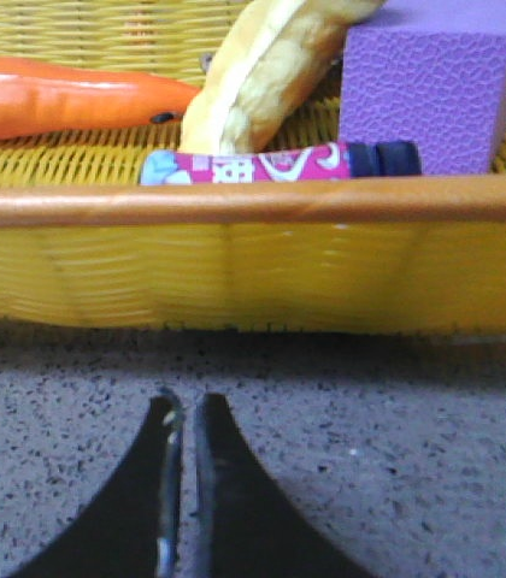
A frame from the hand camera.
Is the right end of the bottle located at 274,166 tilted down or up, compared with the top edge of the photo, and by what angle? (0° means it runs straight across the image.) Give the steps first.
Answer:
Ends: right 421,157; left 139,173
Result: Up by 3°
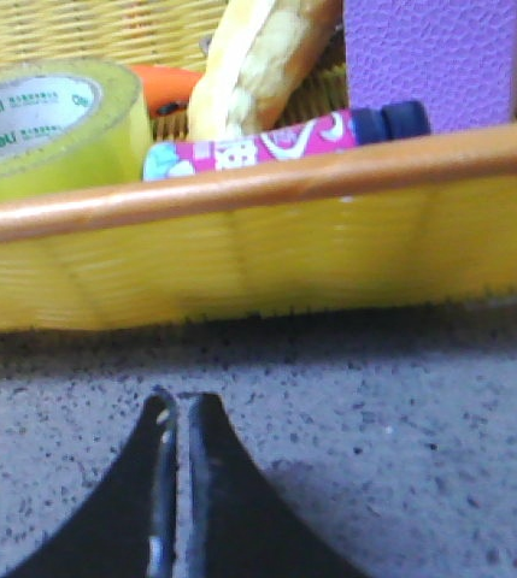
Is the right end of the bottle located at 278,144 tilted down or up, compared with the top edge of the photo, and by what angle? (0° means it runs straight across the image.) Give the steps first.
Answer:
Ends: right 429,115; left 142,169
Result: Up by 11°
